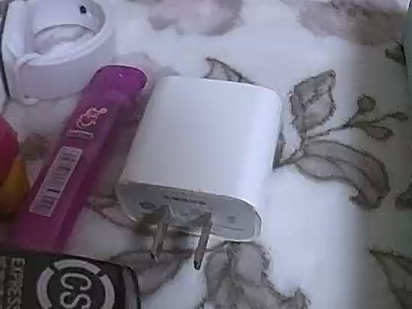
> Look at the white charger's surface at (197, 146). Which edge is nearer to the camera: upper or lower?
Lower
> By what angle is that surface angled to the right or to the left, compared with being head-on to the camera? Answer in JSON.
{"direction": "left", "degrees": 5}
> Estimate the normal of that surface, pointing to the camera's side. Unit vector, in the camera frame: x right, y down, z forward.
(-0.05, -0.57, -0.82)
